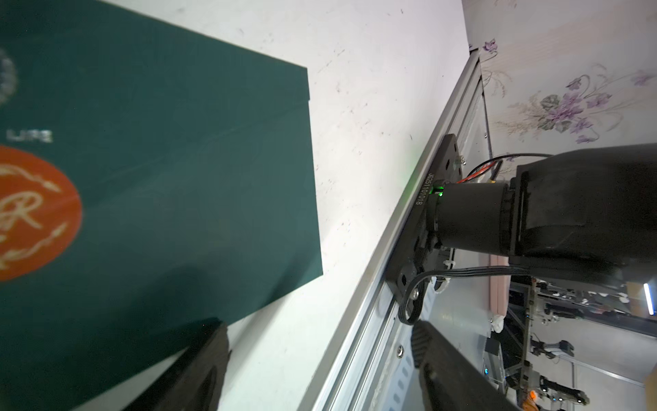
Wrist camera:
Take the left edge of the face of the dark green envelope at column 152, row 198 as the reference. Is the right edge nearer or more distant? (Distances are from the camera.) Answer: more distant
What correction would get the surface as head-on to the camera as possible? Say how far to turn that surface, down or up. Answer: turn it 2° up
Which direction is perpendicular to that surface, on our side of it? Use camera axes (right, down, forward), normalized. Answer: [0.73, 0.05, -0.68]
